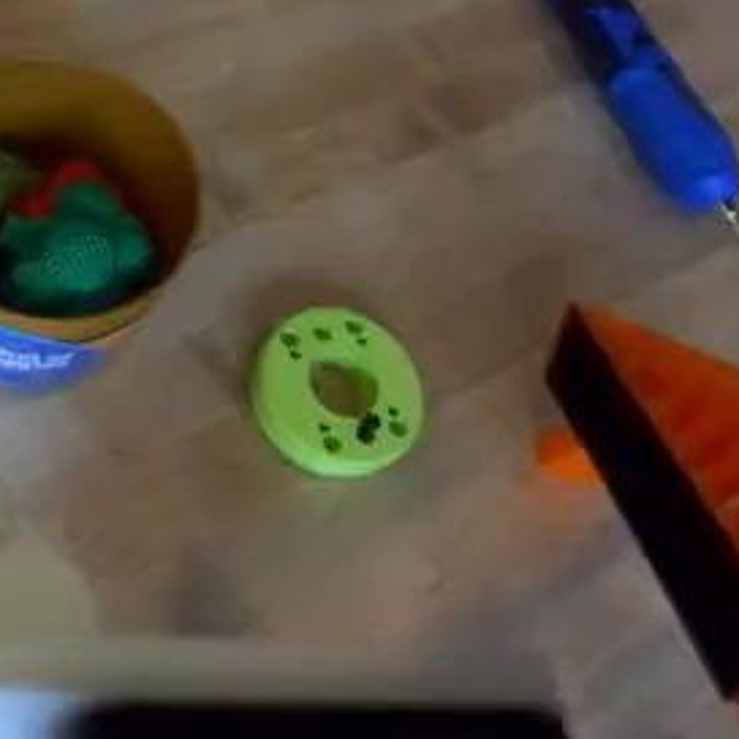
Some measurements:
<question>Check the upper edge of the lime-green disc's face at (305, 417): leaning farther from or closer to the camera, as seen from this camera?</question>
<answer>farther from the camera</answer>
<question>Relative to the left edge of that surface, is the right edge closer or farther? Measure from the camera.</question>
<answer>farther</answer>
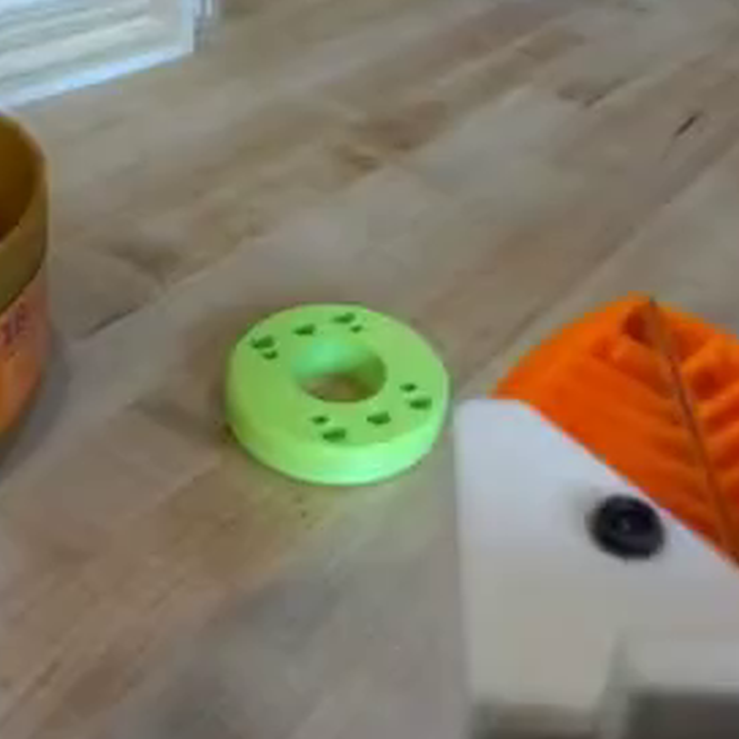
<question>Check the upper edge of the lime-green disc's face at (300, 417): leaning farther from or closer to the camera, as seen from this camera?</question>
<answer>farther from the camera</answer>
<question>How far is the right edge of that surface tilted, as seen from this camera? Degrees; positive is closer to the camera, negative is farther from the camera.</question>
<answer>-4</answer>
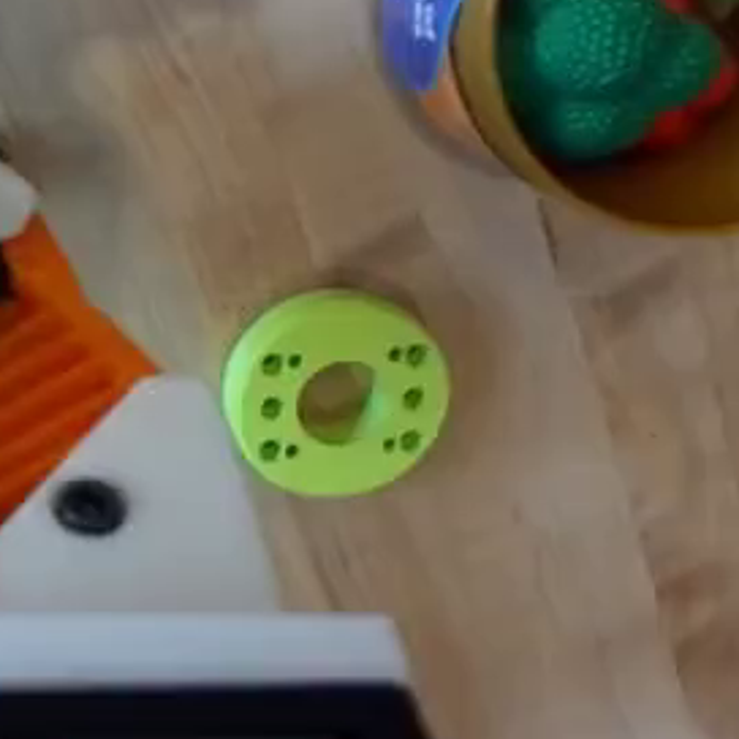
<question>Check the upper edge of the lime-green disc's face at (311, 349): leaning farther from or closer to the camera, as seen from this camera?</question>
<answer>closer to the camera</answer>
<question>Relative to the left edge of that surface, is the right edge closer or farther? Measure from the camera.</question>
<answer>farther</answer>
